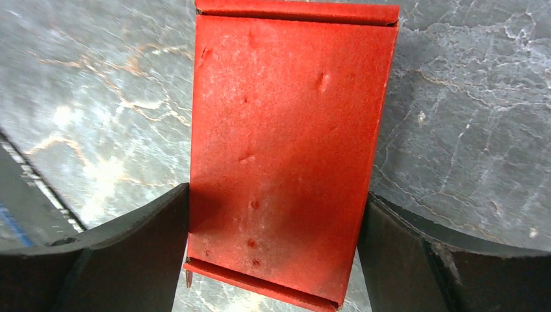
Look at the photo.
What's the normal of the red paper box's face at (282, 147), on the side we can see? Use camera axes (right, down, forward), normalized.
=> x=-0.26, y=0.20, z=-0.94
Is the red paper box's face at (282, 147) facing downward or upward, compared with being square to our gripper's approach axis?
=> Up.
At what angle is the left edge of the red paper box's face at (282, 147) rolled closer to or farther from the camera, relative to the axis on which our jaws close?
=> Farther by 15°.
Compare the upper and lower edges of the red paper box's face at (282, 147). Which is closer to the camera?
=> Upper.
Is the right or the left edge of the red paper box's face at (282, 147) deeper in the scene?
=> Left.
